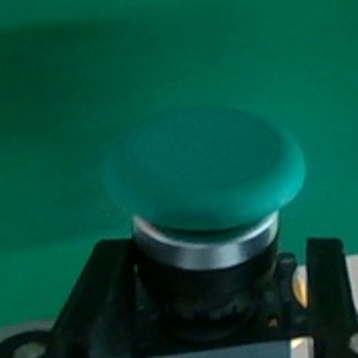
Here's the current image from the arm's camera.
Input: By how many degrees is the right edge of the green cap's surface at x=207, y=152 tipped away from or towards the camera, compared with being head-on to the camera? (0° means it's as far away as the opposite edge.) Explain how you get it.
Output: Normal (right, down, forward): (-0.06, -0.80, -0.60)
Result: 4 degrees towards the camera
